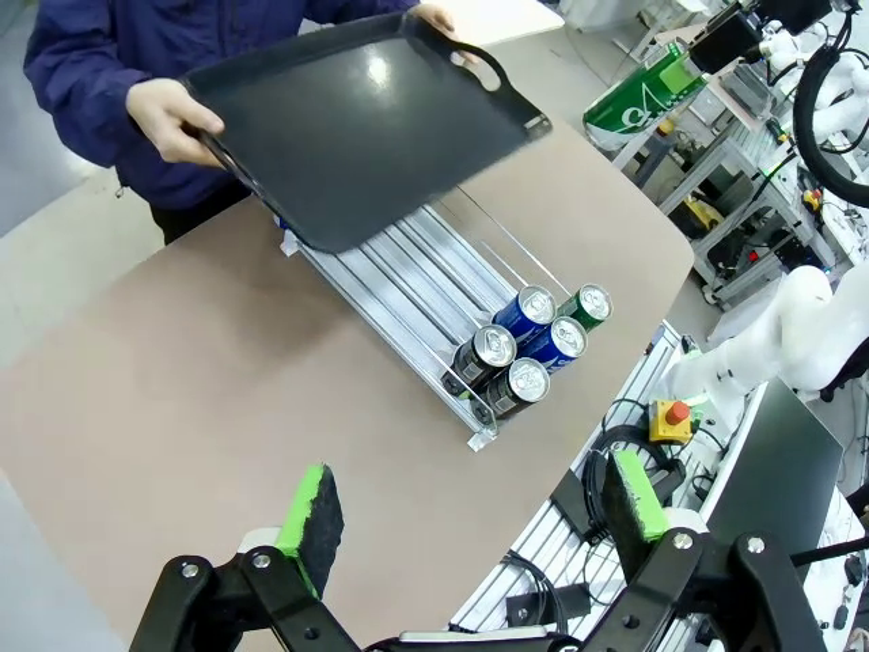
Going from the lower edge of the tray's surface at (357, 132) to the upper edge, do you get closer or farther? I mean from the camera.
farther
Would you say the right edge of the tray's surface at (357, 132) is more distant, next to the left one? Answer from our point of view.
yep
